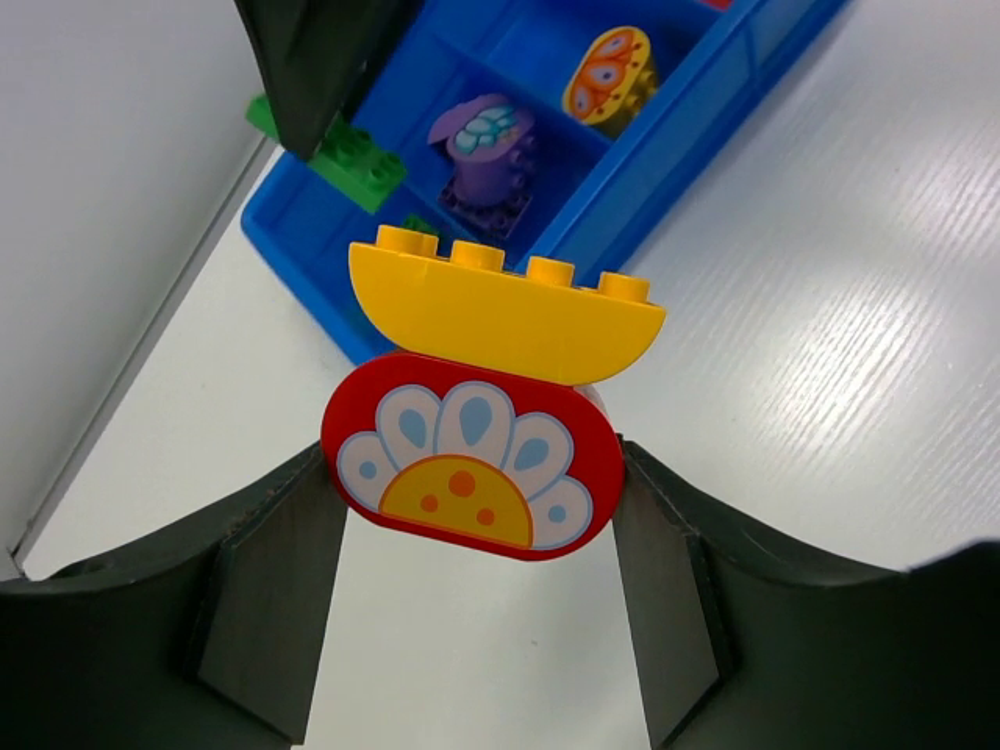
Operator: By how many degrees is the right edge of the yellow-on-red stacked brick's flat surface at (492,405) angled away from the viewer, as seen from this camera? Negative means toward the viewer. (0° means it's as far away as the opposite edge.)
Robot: -6
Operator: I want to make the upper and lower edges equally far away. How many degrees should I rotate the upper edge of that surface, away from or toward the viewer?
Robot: Turn it away from the viewer by 18°.
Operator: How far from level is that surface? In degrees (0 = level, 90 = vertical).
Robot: 34°.
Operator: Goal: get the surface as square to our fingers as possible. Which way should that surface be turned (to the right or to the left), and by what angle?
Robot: Turn it to the right by 5°.
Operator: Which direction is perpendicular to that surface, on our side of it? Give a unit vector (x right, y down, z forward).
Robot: x=-0.08, y=0.26, z=-0.96
